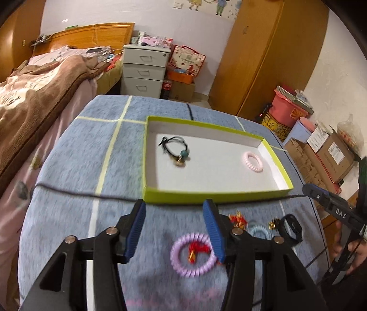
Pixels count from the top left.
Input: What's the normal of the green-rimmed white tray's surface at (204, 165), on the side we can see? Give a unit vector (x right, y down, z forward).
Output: [0.27, -0.68, -0.68]
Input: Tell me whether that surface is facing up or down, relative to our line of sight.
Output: up
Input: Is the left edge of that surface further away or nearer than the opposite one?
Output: nearer
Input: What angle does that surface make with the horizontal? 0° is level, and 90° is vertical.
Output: 0 deg
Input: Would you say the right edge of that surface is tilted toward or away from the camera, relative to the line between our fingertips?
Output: away
